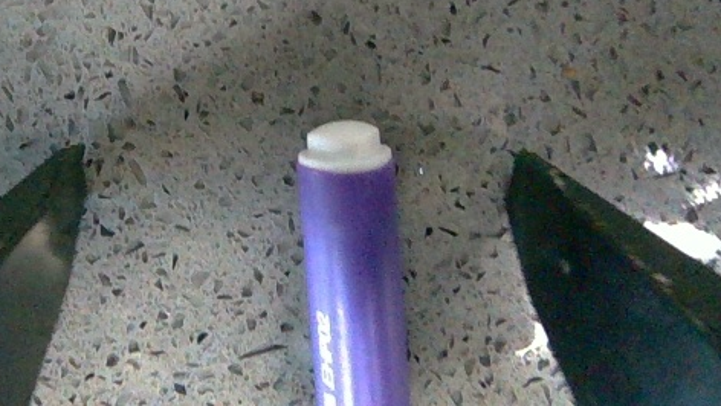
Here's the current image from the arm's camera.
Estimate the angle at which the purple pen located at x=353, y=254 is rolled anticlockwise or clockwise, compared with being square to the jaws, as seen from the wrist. 7 deg anticlockwise.
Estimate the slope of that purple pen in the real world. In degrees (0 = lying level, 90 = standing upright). 3 deg.
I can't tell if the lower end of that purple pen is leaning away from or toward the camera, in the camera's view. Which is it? Away from the camera.
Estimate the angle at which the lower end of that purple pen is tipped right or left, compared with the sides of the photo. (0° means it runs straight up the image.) 4 deg right.
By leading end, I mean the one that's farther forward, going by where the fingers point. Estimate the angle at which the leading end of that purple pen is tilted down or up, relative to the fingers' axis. 63 deg up.
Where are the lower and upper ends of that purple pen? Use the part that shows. x=364, y=405 and x=343, y=122
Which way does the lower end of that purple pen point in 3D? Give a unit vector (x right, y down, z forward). x=0.05, y=0.95, z=0.31
